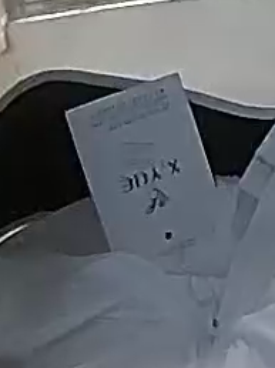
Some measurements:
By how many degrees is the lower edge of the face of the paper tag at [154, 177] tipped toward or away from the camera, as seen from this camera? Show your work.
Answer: Normal (right, down, forward): x=0.02, y=0.01, z=-1.00
Result: 0 deg.
